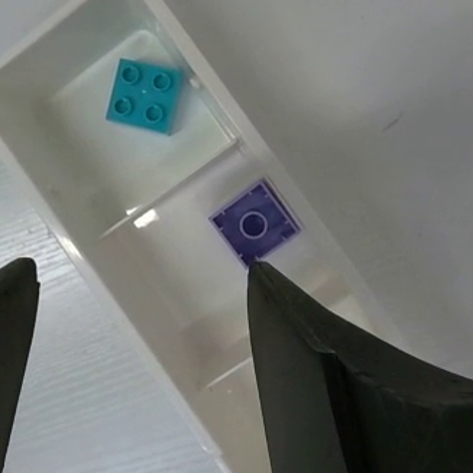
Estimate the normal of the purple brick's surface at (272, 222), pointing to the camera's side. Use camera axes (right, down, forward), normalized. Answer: [-0.06, 0.13, -0.99]
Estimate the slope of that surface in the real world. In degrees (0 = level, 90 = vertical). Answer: 4°.
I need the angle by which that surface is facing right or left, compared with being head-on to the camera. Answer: 0°.
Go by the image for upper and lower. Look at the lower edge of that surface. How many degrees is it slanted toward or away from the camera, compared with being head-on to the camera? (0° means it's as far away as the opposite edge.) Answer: 6° away.
